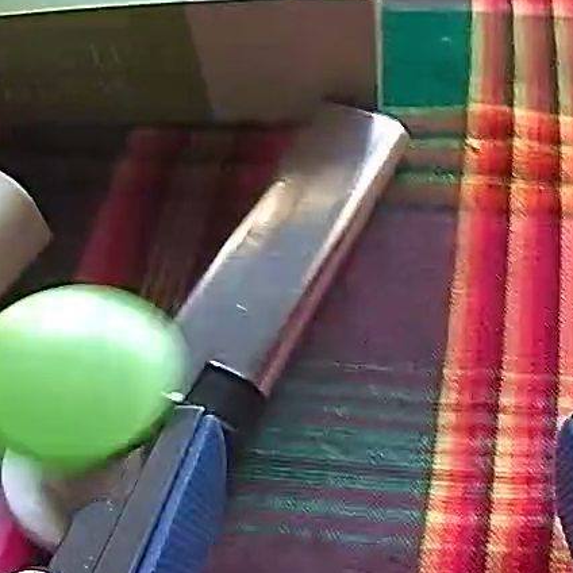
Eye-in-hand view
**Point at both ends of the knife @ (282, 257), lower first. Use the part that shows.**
(199, 410) and (366, 104)

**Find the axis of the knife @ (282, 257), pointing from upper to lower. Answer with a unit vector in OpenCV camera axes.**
[-0.40, 0.76, -0.52]

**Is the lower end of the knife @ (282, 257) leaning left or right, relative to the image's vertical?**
Left.

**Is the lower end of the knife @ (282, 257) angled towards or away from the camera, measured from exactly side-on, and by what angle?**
34° towards the camera.

